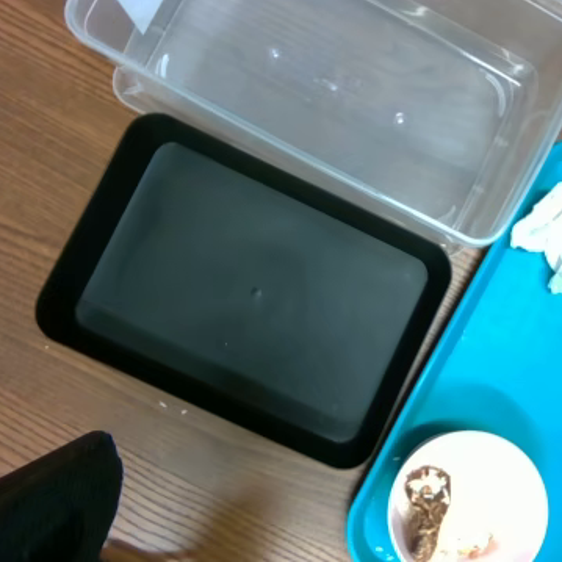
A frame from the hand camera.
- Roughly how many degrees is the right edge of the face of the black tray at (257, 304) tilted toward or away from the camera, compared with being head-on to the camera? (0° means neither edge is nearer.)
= 7° toward the camera
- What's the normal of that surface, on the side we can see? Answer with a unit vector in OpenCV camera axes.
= x=-0.07, y=-0.05, z=-1.00
